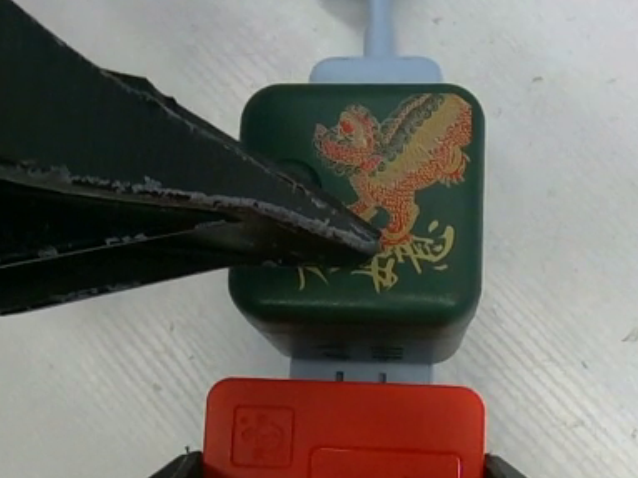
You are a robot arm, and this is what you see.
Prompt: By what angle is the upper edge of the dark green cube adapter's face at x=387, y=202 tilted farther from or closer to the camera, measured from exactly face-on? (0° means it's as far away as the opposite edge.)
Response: 21 deg farther

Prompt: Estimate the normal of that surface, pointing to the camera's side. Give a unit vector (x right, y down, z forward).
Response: x=-0.10, y=-0.32, z=-0.94

